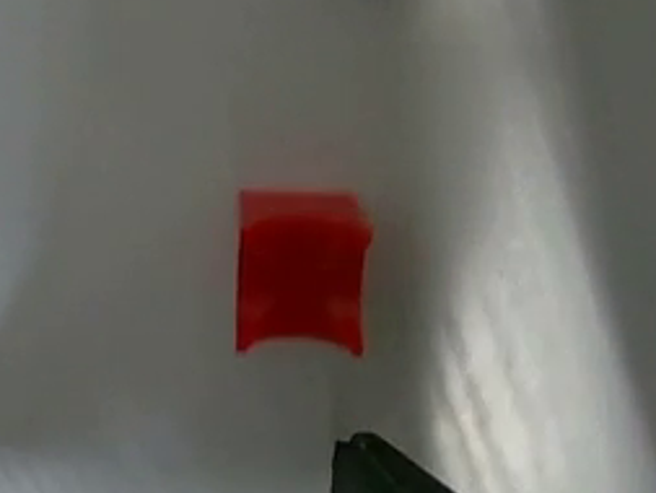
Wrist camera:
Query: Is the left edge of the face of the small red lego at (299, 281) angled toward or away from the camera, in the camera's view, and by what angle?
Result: 2 degrees toward
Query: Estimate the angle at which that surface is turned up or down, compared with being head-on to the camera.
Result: 8 degrees down
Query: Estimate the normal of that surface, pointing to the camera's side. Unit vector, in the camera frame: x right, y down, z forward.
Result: (0.06, 0.10, -0.99)
